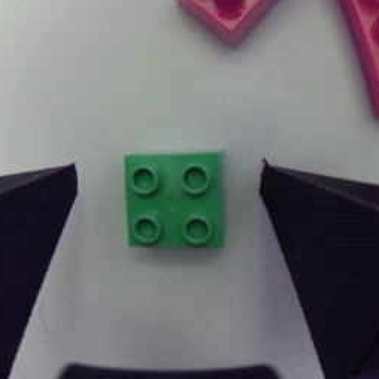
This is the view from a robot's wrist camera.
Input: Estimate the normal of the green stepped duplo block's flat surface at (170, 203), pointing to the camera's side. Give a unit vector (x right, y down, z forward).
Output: [-0.02, 0.21, -0.98]
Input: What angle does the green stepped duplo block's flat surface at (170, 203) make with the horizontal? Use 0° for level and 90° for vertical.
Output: 8 deg.
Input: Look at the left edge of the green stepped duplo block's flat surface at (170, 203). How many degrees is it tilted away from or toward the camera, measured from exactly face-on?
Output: 5 deg away.
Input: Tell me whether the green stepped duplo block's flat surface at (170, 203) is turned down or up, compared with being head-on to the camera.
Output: Down.
